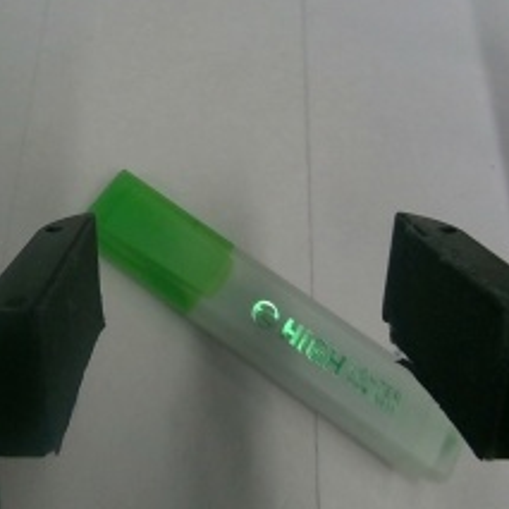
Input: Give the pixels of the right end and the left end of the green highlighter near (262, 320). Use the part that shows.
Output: (457, 462) and (95, 199)
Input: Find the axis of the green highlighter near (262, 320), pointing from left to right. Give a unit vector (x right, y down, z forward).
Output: x=0.81, y=0.58, z=0.06
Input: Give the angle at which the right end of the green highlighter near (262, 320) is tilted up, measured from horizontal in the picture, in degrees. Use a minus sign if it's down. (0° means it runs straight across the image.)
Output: -36
